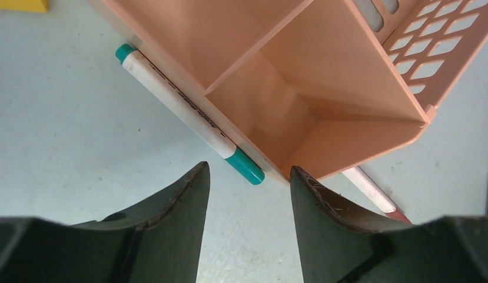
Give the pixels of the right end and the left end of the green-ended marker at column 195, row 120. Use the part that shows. column 262, row 181 and column 118, row 48
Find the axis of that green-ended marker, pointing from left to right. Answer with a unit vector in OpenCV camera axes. (0.69, 0.67, 0.27)
